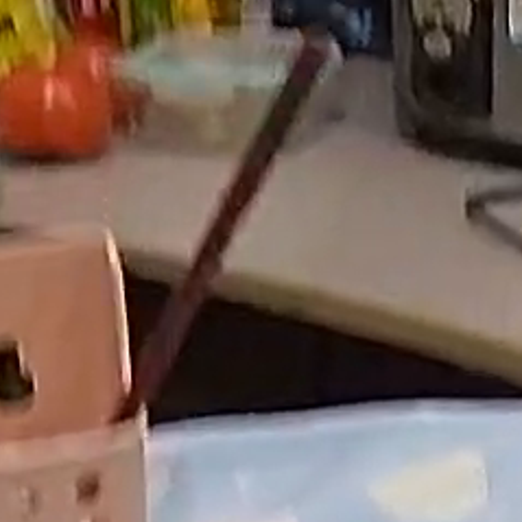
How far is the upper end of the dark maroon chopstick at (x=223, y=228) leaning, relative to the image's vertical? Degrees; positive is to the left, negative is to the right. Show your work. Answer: Ends: upper (x=320, y=35); lower (x=124, y=422)
Result: -27
